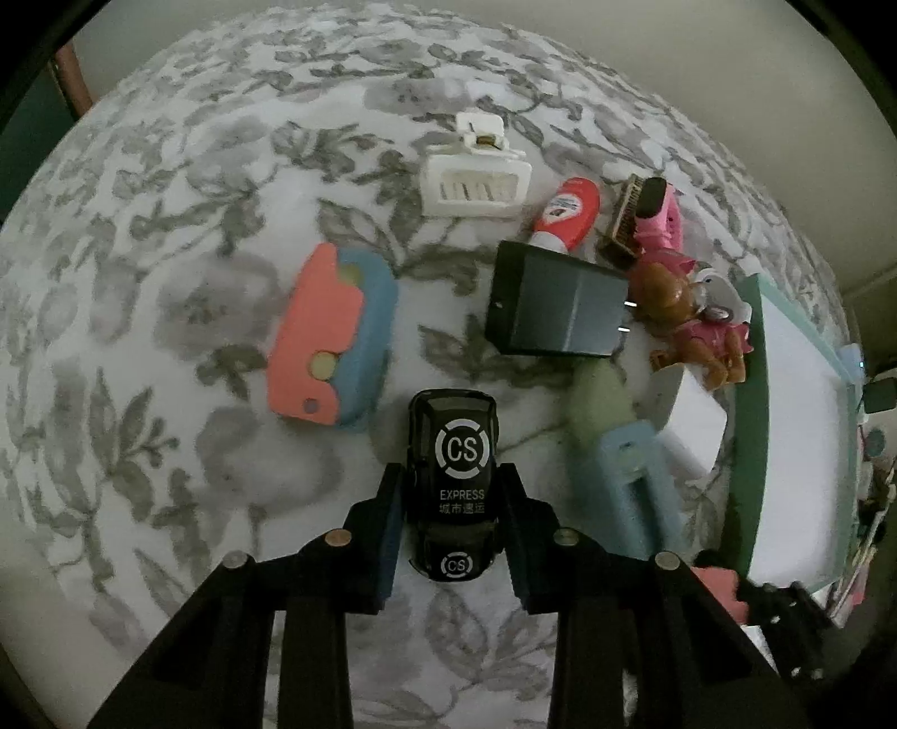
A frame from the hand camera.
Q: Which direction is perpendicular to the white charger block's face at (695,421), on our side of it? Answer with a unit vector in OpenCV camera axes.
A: [0.16, -0.24, -0.96]
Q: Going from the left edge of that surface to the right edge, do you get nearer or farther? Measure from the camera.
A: Farther.
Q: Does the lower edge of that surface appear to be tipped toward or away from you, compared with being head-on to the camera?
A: Toward me.
